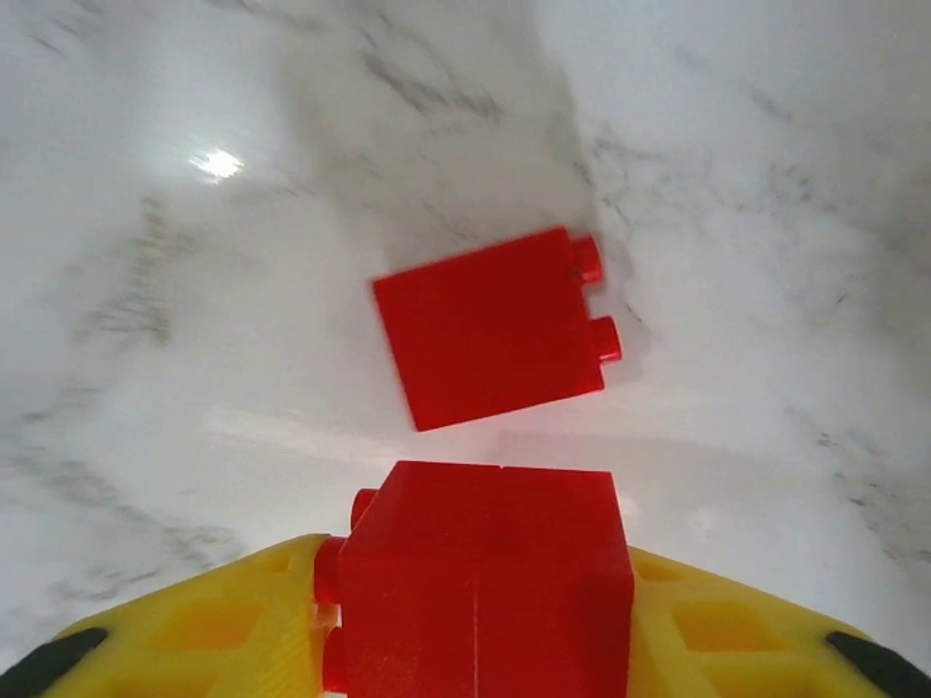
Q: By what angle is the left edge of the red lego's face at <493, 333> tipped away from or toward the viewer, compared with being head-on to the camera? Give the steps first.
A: Normal (right, down, forward): (-0.16, 0.21, -0.96)
Result: Away from the viewer by 7°
